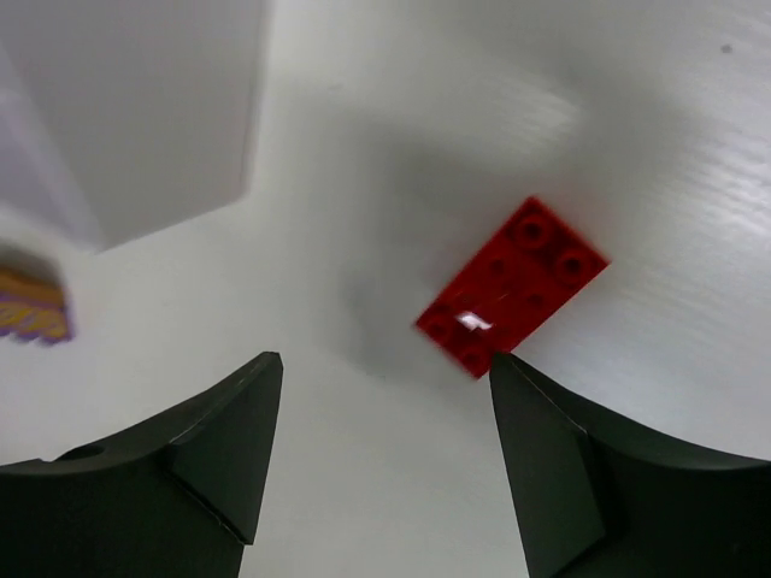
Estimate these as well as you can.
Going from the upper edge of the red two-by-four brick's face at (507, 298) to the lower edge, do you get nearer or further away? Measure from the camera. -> Further away.
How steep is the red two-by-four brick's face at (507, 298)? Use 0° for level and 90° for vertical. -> 4 degrees.
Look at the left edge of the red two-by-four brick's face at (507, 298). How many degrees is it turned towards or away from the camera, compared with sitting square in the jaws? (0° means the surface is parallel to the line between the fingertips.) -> 23 degrees away.
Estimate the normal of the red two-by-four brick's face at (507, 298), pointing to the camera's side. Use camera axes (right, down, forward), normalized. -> [-0.40, 0.30, -0.86]
